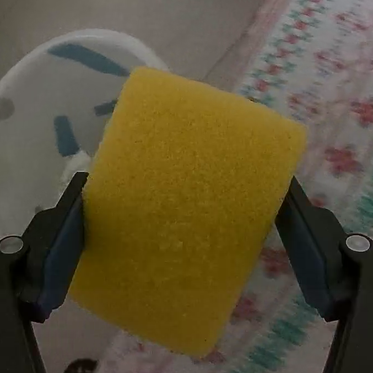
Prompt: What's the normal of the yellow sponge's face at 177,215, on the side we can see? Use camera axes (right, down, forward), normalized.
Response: [-0.11, 0.10, -0.99]

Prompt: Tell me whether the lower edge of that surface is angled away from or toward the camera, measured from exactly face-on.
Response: Away.

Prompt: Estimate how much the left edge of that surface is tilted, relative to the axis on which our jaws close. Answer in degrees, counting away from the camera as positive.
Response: 7

